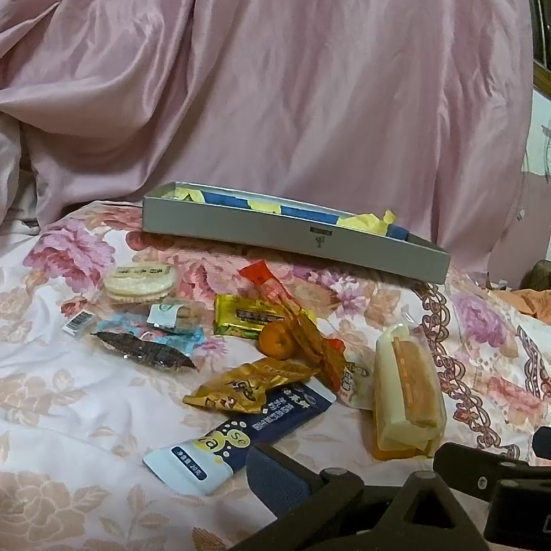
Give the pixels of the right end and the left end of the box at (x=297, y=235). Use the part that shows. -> (x=448, y=270) and (x=142, y=214)
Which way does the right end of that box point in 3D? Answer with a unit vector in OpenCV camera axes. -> x=0.98, y=0.14, z=0.16
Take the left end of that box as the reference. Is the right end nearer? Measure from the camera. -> no
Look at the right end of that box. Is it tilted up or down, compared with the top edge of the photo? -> down
